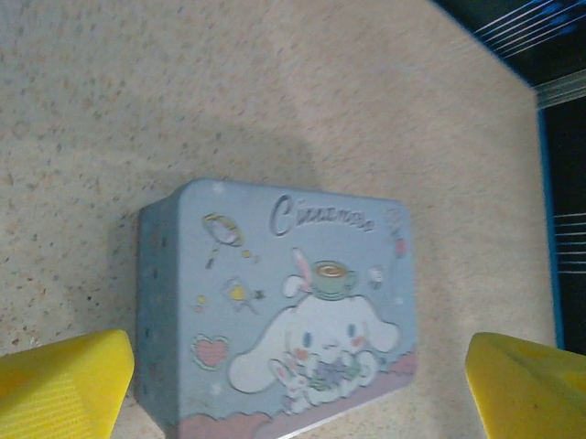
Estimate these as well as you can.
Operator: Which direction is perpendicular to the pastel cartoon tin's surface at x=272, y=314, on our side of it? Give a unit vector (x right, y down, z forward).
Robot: x=0.61, y=-0.10, z=-0.78
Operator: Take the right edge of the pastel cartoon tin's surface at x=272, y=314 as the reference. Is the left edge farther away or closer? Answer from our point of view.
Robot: Closer
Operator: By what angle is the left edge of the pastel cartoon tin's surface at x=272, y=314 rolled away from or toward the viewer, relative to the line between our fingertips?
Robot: Toward by 39 degrees
